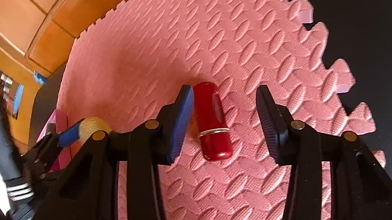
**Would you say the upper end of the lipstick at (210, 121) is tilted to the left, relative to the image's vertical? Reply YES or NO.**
YES

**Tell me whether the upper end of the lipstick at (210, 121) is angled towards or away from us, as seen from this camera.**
Away from us

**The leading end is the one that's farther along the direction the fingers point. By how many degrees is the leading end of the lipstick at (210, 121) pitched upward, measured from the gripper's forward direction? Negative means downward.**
35

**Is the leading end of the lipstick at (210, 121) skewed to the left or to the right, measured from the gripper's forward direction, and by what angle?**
To the left by 15°

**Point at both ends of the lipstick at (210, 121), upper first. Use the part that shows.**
(202, 81) and (219, 161)

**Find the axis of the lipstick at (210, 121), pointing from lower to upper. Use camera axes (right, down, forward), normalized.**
[-0.14, -0.93, 0.34]

